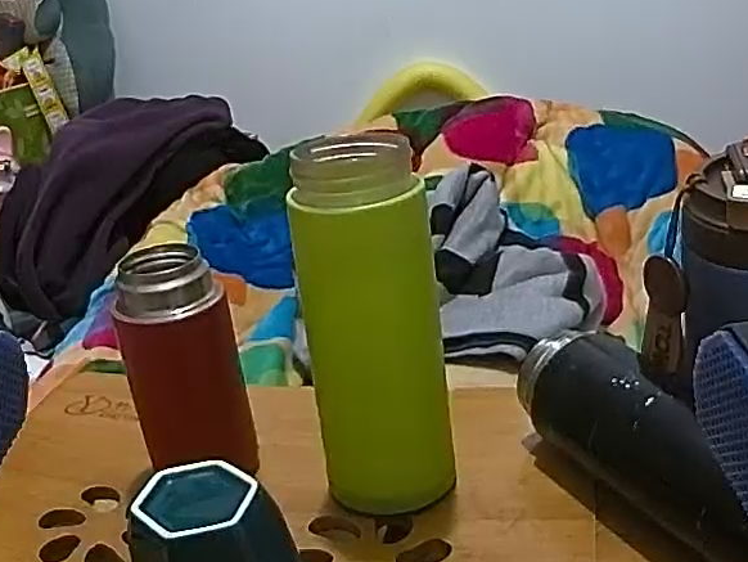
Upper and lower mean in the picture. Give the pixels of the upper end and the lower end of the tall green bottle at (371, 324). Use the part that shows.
(344, 134) and (400, 512)
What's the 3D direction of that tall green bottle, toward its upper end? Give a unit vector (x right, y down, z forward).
(-0.13, -0.92, -0.37)
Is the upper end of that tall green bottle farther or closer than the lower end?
closer
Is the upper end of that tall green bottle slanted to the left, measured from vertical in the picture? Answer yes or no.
yes
